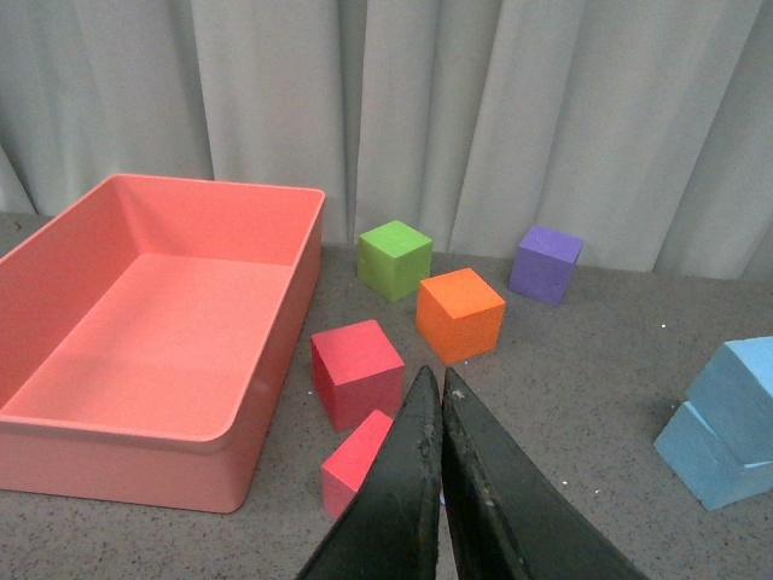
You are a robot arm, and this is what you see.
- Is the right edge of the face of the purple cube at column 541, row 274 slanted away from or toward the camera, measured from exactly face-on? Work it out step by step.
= Normal (right, down, forward): [-0.53, 0.50, -0.69]
Result: Toward the camera
